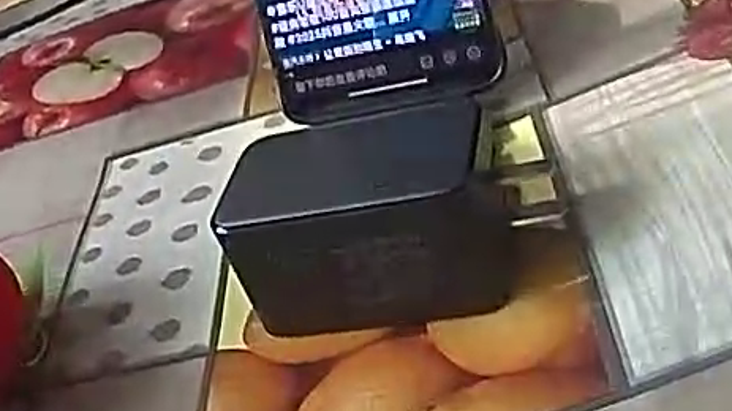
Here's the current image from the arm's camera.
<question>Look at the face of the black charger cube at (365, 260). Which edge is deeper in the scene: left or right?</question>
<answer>The left edge</answer>
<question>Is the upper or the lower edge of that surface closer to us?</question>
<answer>The upper edge</answer>
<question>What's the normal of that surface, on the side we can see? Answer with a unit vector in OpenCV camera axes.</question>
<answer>(-0.19, 0.57, -0.80)</answer>
